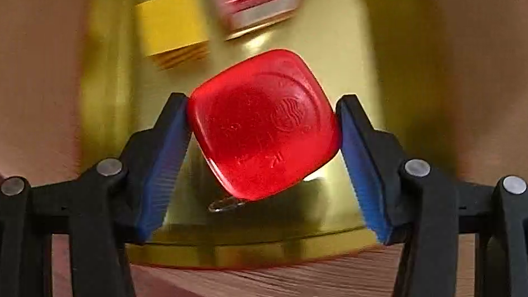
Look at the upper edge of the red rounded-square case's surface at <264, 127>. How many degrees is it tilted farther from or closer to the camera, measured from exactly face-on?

0°

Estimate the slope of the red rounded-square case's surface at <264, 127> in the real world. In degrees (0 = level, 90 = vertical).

4°

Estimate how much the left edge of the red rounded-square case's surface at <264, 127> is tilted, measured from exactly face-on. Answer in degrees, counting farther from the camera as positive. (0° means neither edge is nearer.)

-1

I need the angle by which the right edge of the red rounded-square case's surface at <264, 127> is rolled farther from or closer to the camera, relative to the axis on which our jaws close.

0°

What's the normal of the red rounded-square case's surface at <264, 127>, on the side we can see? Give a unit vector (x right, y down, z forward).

(0.02, 0.06, -1.00)

